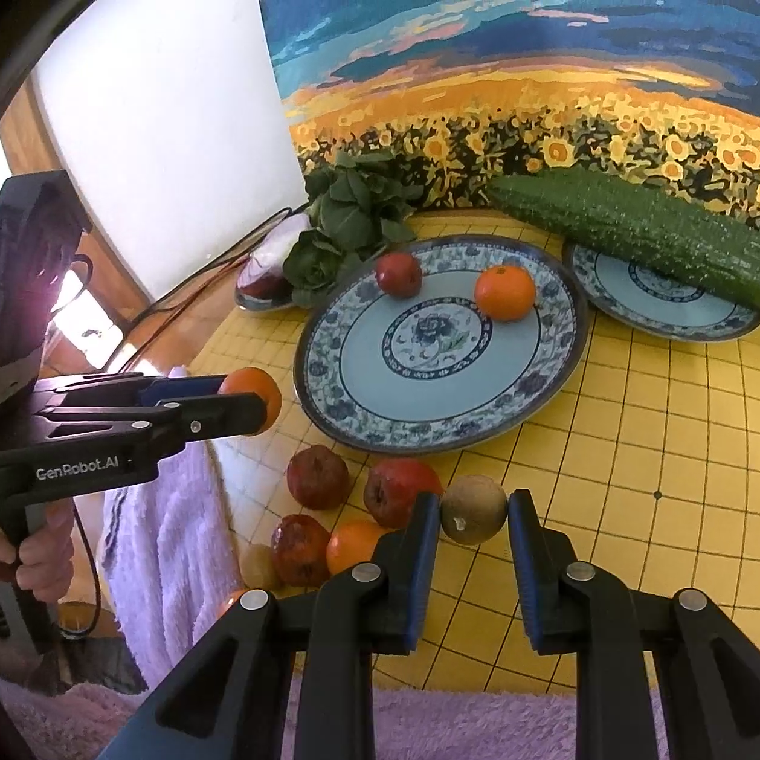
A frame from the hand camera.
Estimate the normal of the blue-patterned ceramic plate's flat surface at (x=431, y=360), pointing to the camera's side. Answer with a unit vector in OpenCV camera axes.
x=-0.36, y=-0.60, z=-0.71
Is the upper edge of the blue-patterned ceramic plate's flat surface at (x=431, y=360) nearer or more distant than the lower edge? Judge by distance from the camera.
more distant
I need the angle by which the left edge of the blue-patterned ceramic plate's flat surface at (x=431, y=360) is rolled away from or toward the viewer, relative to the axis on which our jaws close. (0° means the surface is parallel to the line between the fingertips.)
away from the viewer by 9°
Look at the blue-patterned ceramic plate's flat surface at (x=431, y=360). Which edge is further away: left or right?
the left edge
